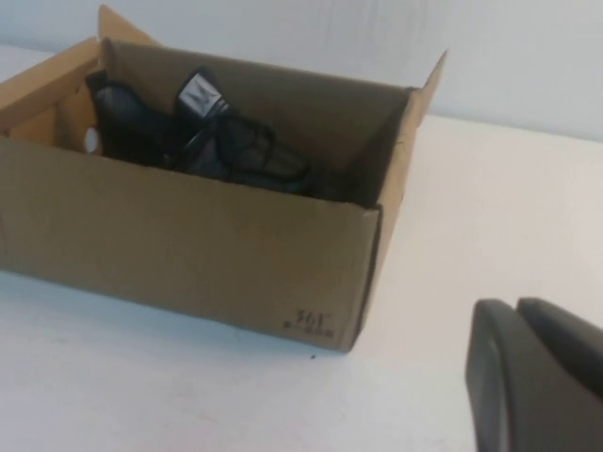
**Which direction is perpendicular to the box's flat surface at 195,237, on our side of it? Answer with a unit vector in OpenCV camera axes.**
(-0.25, 0.55, -0.80)

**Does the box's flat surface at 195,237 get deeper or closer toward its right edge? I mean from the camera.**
Closer

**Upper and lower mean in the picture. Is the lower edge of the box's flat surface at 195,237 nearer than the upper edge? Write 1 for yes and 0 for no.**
0

